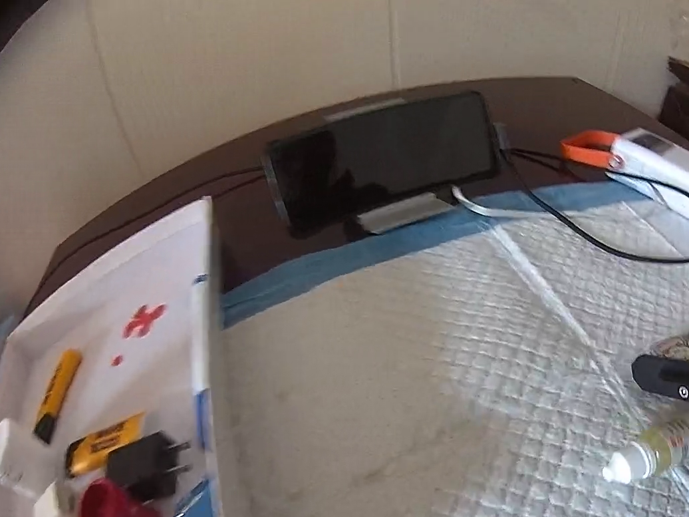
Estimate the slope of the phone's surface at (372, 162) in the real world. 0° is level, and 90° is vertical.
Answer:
61 degrees
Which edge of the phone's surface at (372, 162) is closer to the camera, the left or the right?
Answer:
left
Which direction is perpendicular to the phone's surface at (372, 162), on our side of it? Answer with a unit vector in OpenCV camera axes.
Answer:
(0.14, 0.11, -0.98)
